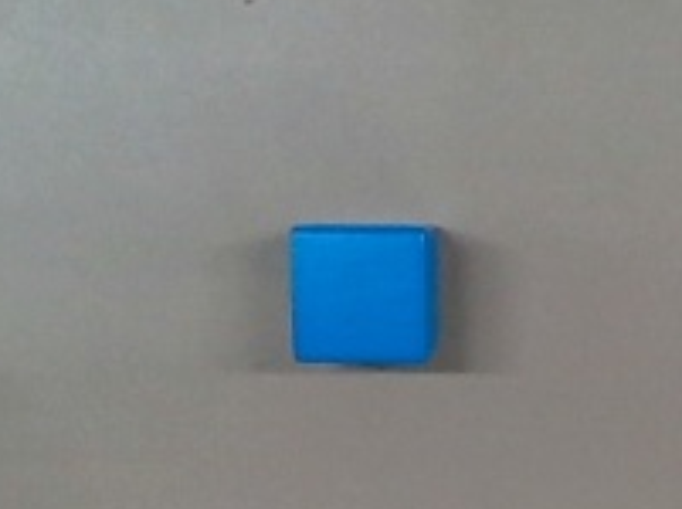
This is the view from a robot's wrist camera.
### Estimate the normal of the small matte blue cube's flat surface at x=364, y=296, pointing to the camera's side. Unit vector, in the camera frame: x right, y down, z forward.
x=-0.09, y=0.05, z=-0.99

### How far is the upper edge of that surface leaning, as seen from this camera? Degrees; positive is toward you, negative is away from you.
5

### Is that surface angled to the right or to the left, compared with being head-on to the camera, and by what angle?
Left by 4°

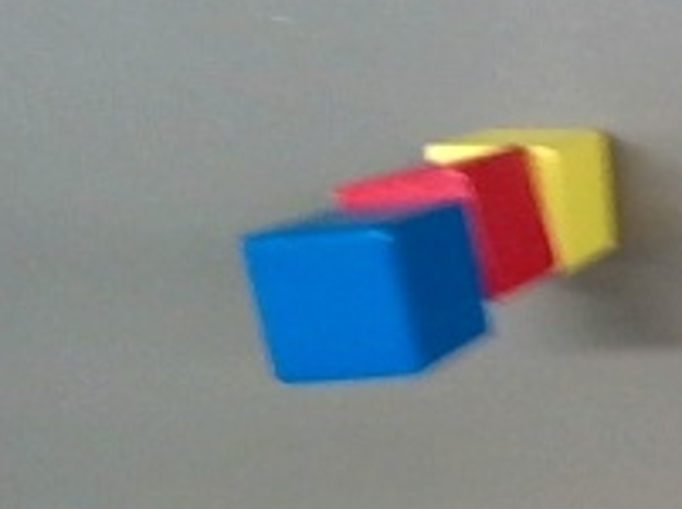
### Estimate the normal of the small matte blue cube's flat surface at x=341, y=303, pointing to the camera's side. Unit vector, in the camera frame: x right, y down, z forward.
x=-0.53, y=0.24, z=-0.81

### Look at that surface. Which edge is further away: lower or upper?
Lower

